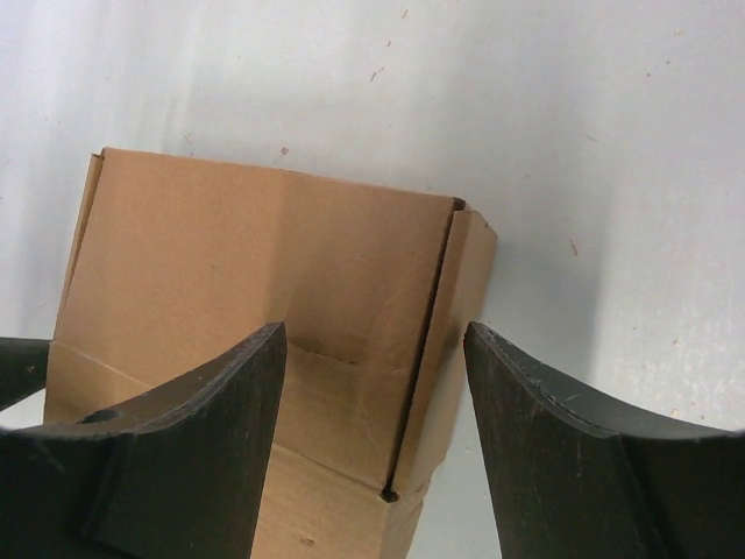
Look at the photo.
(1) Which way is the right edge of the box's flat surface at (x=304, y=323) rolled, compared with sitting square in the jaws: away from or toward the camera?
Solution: toward
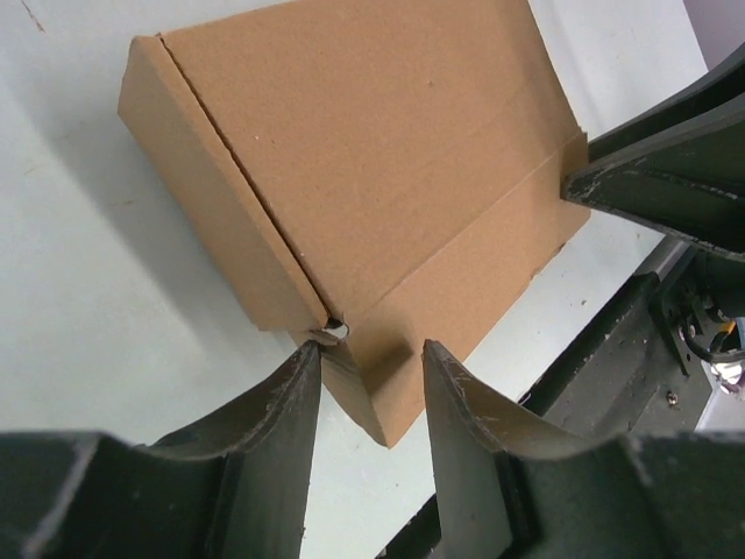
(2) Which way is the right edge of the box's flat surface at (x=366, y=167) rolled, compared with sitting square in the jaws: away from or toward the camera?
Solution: away
